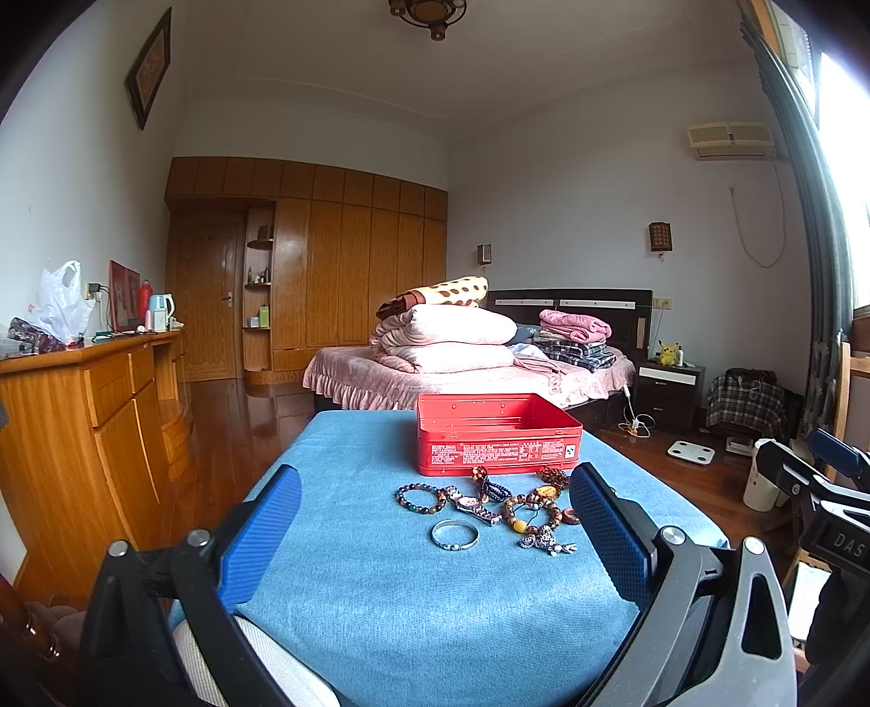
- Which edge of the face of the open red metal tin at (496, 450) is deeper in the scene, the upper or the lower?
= the lower edge
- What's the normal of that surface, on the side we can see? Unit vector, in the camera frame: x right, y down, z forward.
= (0.06, 0.08, -0.99)
